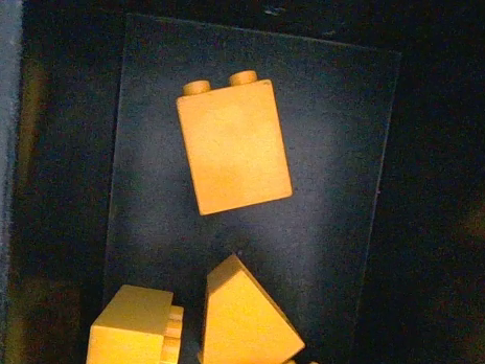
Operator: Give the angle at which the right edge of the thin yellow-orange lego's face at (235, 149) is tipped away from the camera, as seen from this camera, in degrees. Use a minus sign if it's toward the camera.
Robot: 5
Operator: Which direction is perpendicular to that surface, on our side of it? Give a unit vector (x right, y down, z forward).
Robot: (0.10, -0.02, -0.99)
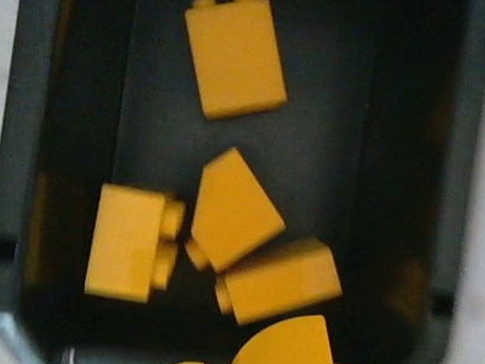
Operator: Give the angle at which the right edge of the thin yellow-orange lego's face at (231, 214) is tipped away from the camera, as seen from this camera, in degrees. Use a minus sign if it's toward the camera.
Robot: 1
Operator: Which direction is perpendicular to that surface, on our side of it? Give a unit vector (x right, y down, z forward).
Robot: (0.04, -0.01, -1.00)
